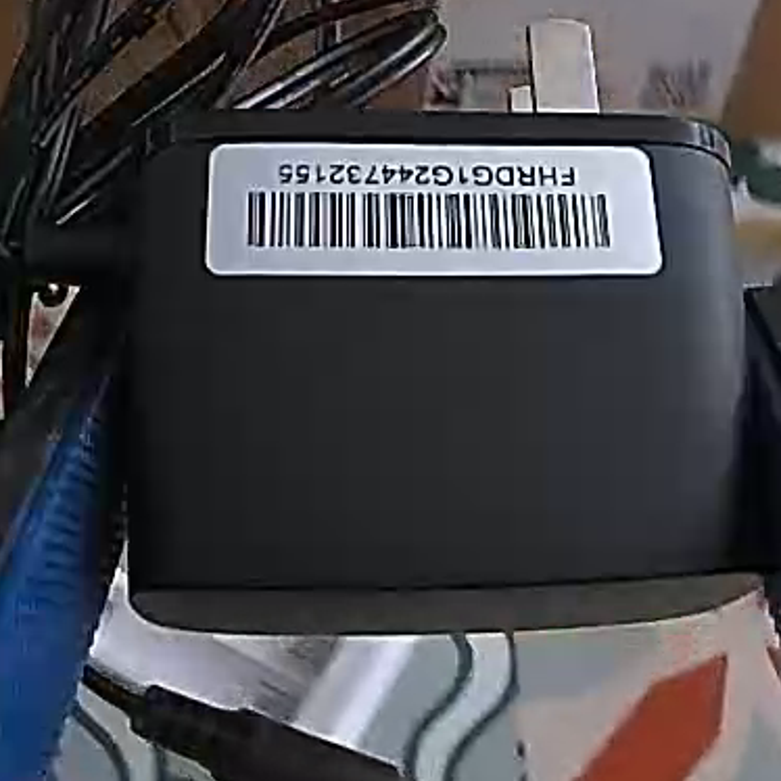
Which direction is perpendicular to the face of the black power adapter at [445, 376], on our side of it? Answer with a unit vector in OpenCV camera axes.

x=0.06, y=-0.24, z=-0.97

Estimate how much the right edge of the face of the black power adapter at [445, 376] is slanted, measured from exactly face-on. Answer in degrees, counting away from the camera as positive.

6

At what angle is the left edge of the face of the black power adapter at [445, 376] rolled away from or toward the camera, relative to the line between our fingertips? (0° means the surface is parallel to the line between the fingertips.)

toward the camera by 5°

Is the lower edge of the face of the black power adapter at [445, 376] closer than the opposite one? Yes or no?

yes

